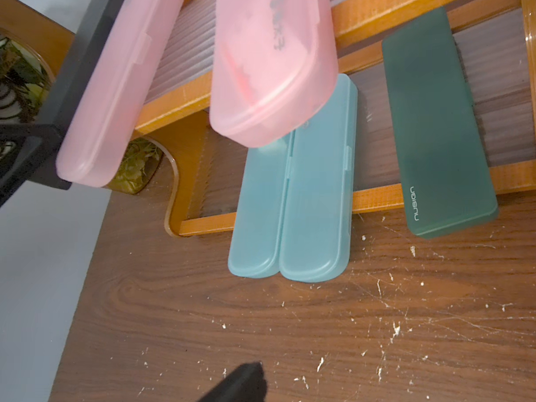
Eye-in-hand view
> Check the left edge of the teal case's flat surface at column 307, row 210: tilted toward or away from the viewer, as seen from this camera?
away from the viewer
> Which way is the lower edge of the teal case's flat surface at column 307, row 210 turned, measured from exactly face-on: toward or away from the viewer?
toward the viewer
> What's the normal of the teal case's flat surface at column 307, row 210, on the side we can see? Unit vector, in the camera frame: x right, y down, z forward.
(-0.74, -0.34, -0.59)
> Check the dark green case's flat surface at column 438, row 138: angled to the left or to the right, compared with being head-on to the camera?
to the left
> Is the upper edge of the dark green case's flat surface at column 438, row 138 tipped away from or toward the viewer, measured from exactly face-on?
away from the viewer
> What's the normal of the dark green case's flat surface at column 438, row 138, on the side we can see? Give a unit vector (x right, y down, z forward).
(-0.75, -0.32, -0.59)
